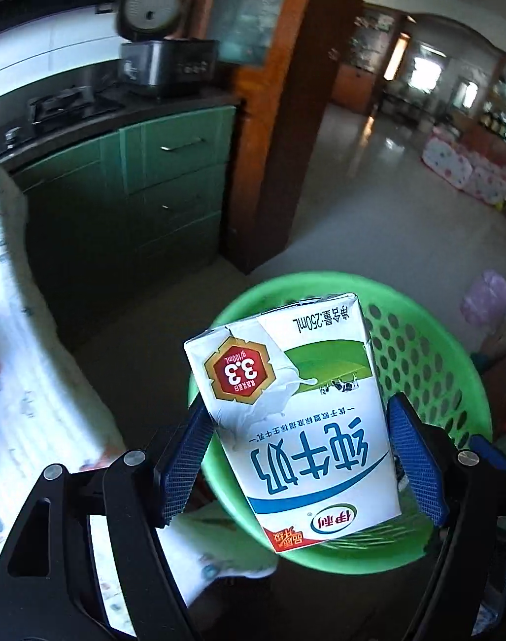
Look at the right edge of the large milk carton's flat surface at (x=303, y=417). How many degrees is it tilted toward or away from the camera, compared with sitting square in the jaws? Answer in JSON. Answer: {"direction": "away", "degrees": 6}
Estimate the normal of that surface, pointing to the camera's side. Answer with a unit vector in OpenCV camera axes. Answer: [-0.04, 0.04, -1.00]
